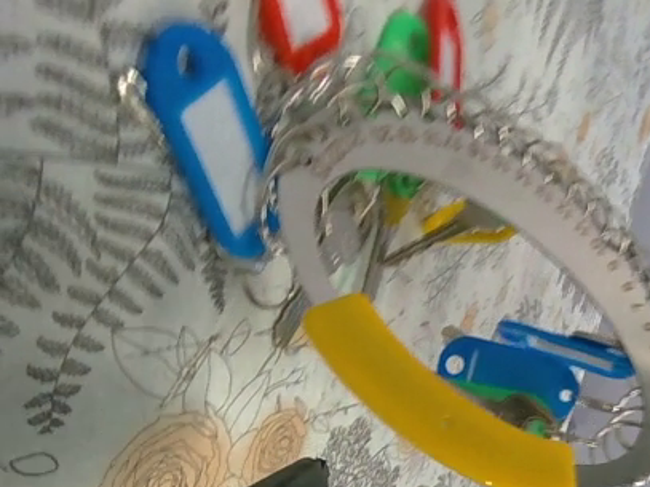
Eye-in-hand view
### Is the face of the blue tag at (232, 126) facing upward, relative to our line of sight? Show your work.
Normal (right, down, forward): x=0.82, y=0.18, z=-0.55
Result: No

